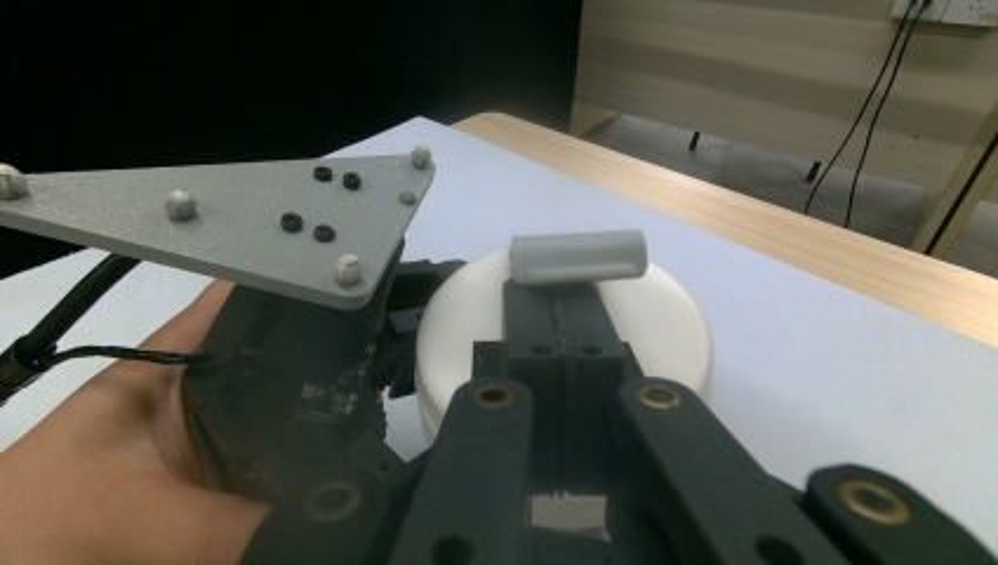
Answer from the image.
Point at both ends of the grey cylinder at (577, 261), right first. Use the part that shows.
(646, 257) and (510, 265)
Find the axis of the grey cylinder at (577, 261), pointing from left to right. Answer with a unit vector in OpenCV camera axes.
[0.97, -0.05, -0.24]
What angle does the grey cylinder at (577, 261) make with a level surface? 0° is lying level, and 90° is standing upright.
8°
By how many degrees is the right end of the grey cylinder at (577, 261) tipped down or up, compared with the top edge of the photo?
3° up
